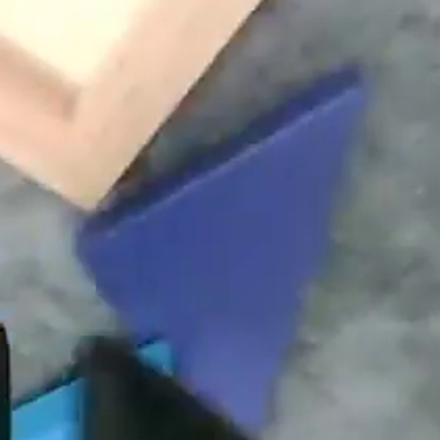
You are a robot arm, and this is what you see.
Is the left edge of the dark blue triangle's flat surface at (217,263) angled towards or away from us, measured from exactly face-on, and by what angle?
towards by 6°

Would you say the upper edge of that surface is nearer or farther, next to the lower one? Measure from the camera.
nearer

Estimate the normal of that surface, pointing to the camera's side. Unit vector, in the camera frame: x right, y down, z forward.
(0.10, 0.44, -0.89)

